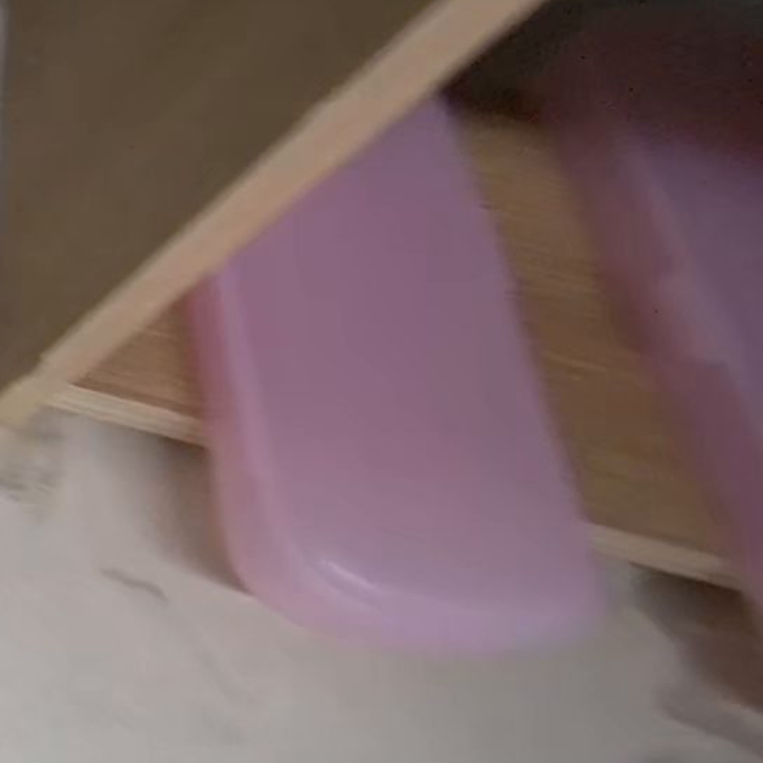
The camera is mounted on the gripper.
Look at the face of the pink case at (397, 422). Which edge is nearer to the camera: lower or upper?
Lower.
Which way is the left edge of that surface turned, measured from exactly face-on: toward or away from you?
Toward.
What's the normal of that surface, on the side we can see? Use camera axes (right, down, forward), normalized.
x=0.64, y=-0.45, z=-0.62
